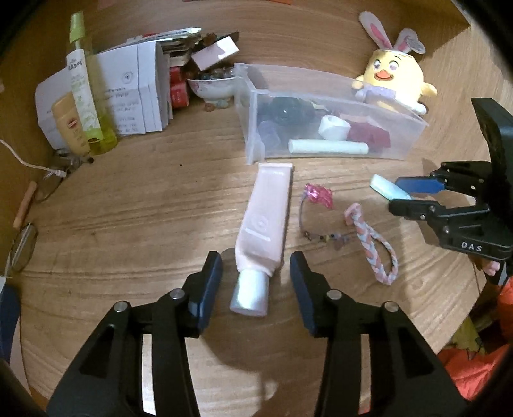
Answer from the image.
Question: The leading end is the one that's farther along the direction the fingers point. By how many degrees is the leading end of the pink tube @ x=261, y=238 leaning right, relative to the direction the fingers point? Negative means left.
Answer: 11

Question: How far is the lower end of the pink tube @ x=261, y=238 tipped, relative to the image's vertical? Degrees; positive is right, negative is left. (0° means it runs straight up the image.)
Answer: -11

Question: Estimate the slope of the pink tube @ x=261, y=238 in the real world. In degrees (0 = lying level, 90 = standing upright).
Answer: 5°

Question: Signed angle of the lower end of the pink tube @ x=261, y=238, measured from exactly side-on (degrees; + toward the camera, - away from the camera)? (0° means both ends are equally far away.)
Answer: 44

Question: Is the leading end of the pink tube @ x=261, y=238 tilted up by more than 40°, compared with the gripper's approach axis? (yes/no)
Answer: no

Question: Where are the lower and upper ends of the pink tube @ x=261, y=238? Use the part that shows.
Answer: x=245, y=315 and x=275, y=160

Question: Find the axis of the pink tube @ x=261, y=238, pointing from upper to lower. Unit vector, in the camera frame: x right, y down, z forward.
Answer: x=-0.16, y=0.70, z=-0.70

